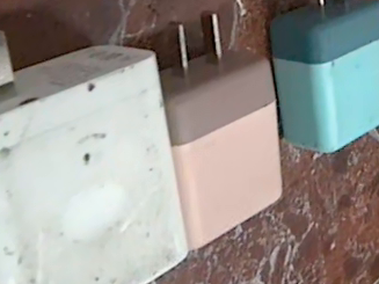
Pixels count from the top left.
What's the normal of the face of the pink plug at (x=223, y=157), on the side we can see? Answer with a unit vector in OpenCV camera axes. [0.63, 0.19, -0.76]
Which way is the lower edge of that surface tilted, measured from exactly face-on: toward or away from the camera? Away
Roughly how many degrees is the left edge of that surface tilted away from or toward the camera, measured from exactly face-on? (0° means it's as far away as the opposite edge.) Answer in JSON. {"direction": "toward", "degrees": 42}
